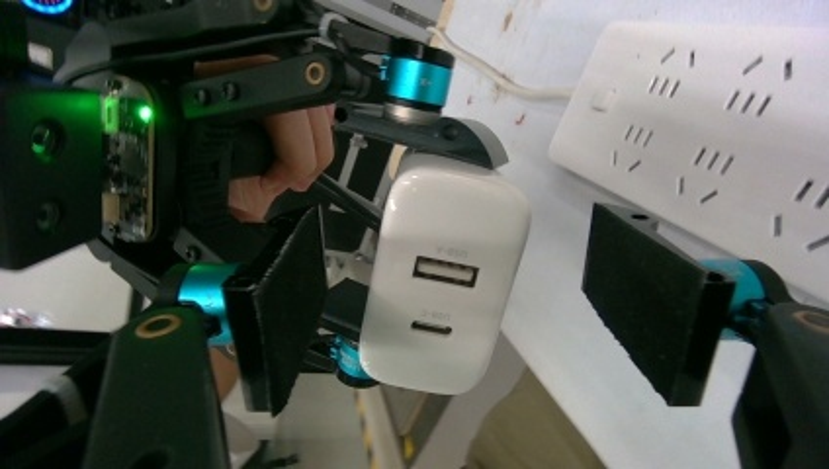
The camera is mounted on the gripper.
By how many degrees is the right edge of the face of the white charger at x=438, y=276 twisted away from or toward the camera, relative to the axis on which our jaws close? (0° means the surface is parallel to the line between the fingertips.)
3° toward the camera

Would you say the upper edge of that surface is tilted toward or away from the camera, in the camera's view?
Toward the camera

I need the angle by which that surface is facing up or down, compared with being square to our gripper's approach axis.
5° up

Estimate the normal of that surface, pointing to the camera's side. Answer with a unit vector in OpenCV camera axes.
(-0.05, 0.22, -0.97)

